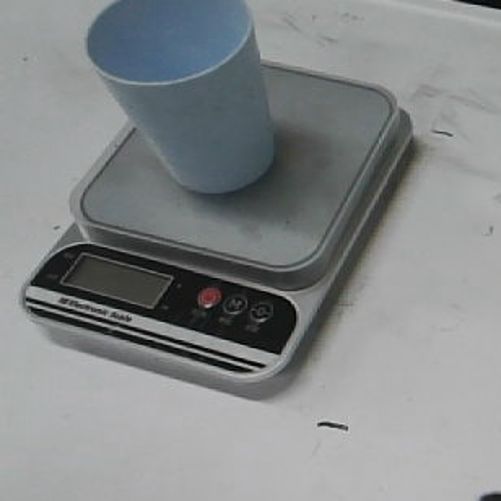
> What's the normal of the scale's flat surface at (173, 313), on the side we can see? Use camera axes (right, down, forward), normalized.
(-0.30, -0.54, -0.79)
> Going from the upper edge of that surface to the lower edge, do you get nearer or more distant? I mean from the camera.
Nearer.
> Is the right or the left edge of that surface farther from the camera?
Left.
